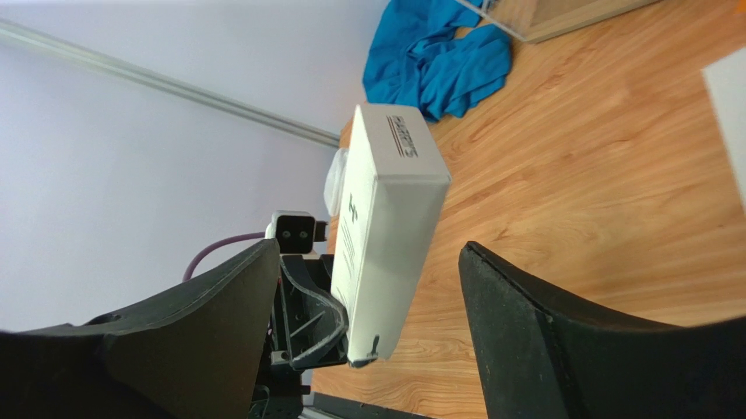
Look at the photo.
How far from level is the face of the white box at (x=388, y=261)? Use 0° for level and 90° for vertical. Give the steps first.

Normal (right, down, forward): [0.10, 0.63, -0.77]
Up: [-0.88, -0.24, -0.41]
Result: 86°

